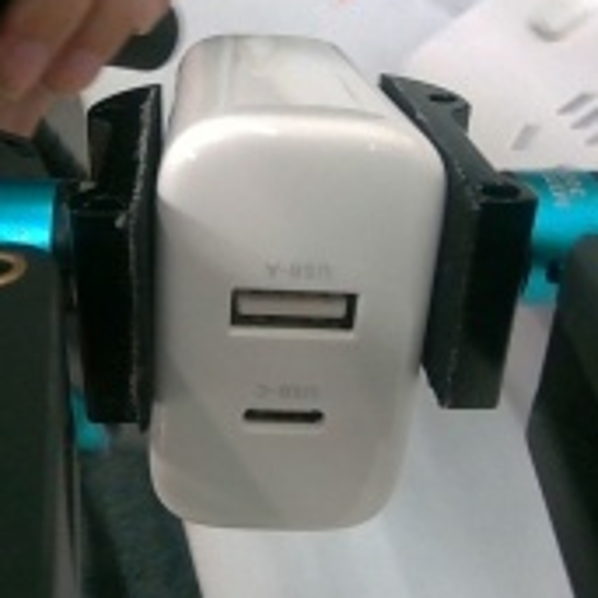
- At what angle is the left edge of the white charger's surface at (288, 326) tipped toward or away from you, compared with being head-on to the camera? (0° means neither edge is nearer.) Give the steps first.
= Normal (right, down, forward): [0.09, 0.45, -0.89]
Result: 5° toward.
